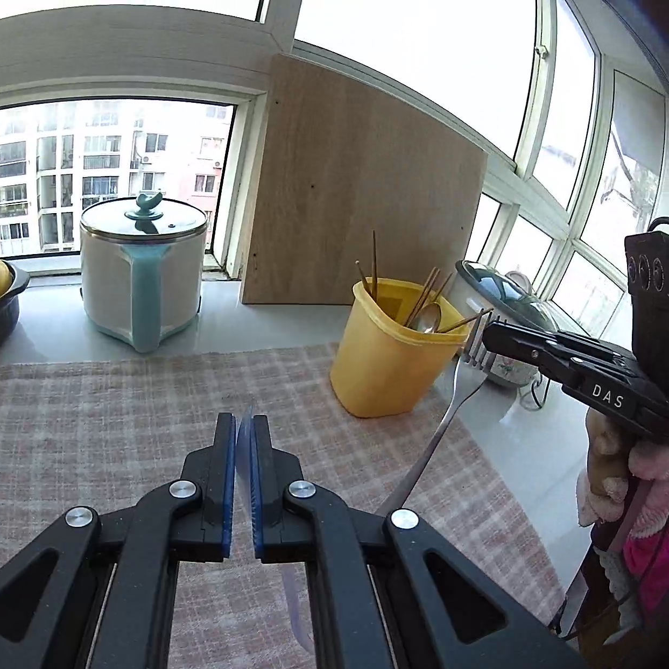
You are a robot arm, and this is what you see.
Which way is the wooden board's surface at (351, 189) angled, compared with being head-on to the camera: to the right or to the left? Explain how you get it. Normal (right, down, forward): (0.51, 0.49, -0.71)
Result: right
